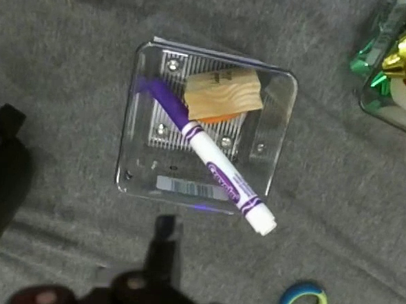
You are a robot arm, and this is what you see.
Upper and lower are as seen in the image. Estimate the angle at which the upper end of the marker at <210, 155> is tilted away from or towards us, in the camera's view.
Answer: 23° away
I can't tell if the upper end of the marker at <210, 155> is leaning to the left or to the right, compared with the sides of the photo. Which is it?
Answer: left
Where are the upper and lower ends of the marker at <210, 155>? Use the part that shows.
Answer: <150, 76> and <270, 231>
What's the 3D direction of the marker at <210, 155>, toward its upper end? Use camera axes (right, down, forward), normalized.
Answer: (-0.56, -0.73, 0.39)
